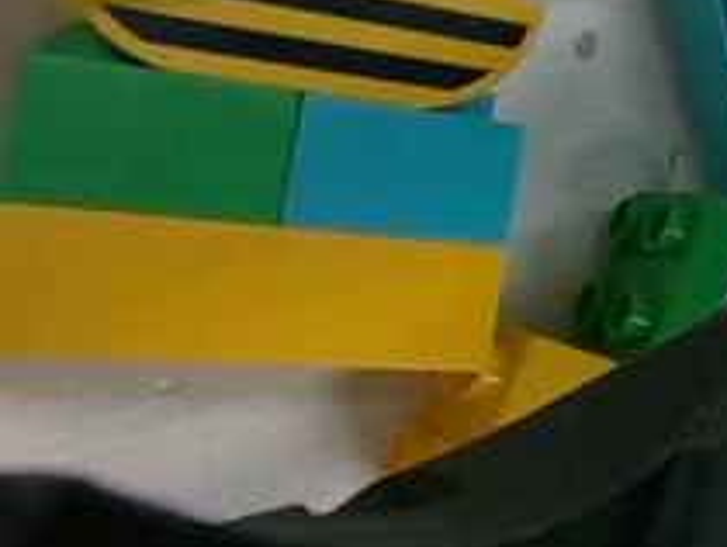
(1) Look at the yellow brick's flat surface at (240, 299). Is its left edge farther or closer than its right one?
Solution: closer
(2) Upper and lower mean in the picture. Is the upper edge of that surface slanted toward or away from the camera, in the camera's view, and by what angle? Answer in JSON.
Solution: {"direction": "toward", "degrees": 5}
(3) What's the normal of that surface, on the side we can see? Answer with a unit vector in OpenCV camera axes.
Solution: [0.25, 0.07, -0.97]
